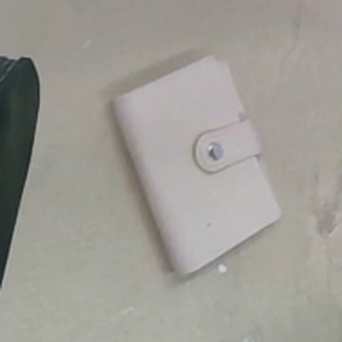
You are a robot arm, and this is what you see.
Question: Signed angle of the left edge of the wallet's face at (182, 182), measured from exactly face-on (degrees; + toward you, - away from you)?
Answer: 24

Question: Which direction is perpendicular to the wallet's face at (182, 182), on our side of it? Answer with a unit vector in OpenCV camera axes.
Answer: (0.40, -0.05, -0.92)

